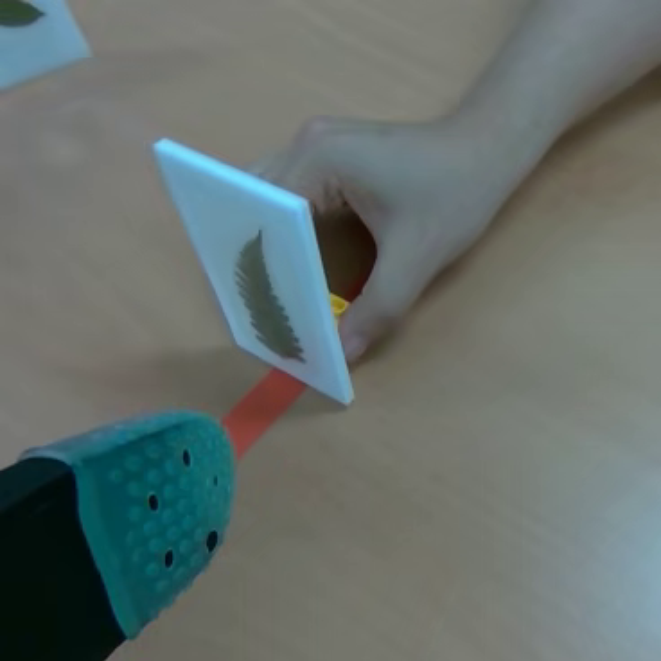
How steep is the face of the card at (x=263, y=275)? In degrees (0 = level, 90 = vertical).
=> 83°.
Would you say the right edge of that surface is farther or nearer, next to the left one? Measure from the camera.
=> Nearer.
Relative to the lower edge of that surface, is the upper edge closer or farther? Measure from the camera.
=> Closer.
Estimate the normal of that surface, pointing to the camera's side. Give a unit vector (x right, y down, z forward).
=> x=-0.61, y=0.65, z=-0.46
